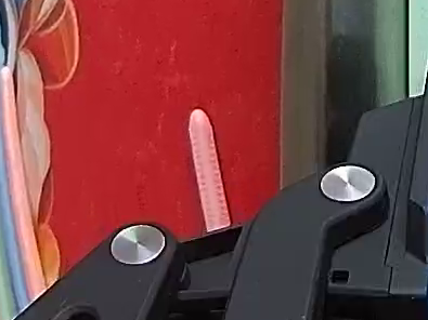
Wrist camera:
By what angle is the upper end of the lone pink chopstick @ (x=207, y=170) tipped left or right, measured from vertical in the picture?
left by 10 degrees
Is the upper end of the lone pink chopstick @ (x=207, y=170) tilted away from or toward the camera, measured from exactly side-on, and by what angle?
away by 4 degrees
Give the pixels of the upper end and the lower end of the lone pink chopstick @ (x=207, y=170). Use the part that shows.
(x=197, y=108) and (x=219, y=231)
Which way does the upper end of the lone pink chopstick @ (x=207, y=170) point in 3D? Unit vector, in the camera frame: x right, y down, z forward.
x=-0.15, y=-0.99, z=0.08
